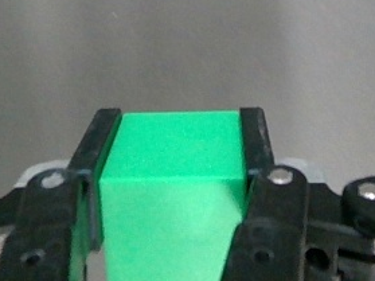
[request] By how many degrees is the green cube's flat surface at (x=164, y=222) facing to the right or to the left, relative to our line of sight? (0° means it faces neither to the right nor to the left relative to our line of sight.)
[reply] 7° to the left
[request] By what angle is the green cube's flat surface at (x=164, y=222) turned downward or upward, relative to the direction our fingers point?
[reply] 5° downward
